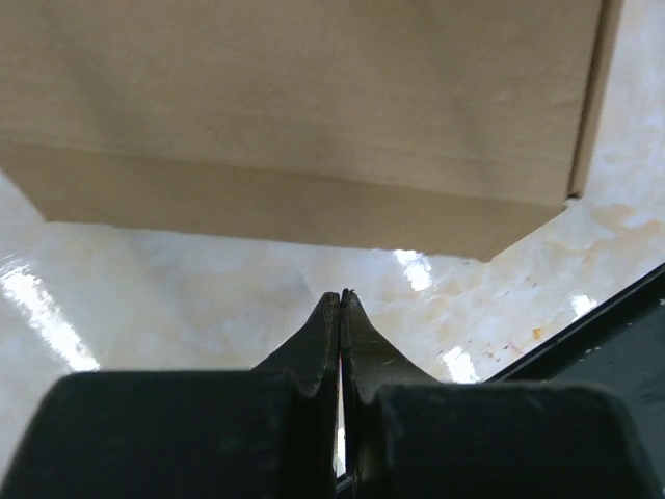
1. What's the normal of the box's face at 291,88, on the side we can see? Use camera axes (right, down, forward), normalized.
(0.22, 0.12, -0.97)
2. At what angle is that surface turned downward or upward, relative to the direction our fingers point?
43° upward
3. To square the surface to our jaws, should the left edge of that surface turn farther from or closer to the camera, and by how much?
Turn it 15° farther from the camera
